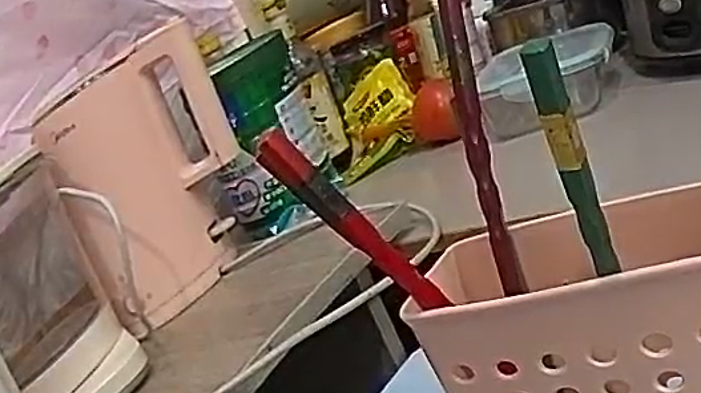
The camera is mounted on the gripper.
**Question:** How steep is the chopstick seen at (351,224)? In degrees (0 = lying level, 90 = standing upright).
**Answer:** 68°

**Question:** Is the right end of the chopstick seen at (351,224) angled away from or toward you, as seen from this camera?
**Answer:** away

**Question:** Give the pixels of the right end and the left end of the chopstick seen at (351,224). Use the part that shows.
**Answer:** (447,309) and (258,138)

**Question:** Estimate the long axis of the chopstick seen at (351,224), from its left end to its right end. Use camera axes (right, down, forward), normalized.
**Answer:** (0.71, 0.63, 0.30)

